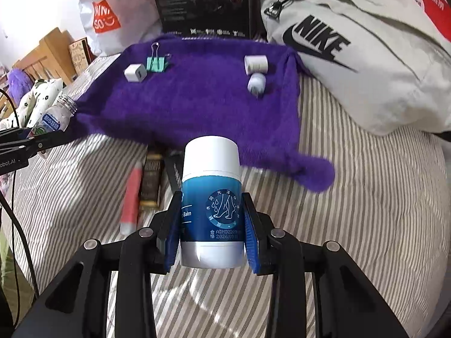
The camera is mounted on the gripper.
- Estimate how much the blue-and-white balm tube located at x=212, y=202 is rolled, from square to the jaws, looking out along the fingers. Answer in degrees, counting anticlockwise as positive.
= 2
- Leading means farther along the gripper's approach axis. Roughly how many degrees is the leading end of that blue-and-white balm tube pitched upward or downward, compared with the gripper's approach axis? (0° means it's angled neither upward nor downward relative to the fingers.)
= up by 50 deg
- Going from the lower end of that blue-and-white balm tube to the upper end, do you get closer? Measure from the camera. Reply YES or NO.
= NO
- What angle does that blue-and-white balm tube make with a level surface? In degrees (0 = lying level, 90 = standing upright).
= 7 deg
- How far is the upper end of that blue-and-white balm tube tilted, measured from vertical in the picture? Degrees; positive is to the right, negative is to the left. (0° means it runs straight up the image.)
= -1
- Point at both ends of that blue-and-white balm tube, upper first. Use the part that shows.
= x=210, y=136 and x=213, y=268
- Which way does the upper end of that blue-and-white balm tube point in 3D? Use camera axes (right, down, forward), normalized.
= x=-0.05, y=-0.95, z=0.32
